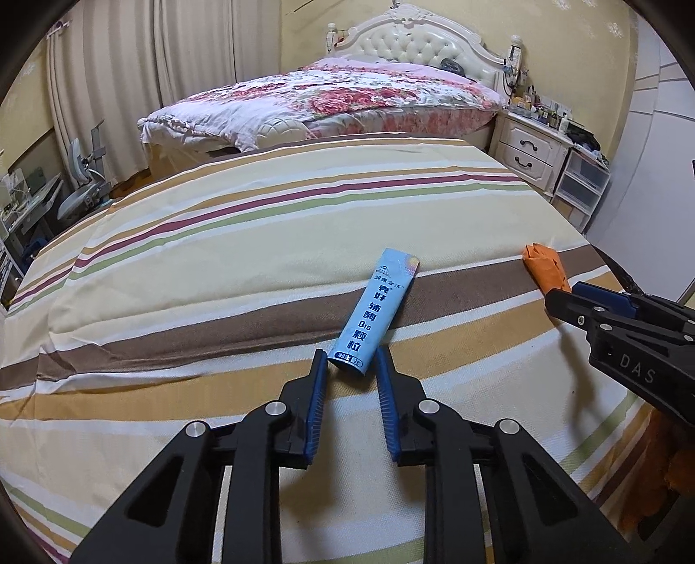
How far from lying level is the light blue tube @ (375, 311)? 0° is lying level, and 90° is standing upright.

4°

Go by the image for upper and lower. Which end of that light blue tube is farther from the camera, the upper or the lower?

upper

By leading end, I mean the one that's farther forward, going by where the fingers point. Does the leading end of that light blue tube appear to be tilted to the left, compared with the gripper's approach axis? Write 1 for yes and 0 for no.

0

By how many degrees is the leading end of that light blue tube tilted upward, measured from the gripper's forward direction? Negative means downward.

33

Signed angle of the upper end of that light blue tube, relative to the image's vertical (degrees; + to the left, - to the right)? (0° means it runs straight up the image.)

-26

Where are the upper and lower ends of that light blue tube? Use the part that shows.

(404, 251) and (345, 370)

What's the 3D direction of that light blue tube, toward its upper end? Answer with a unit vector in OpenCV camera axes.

x=0.42, y=-0.65, z=0.63

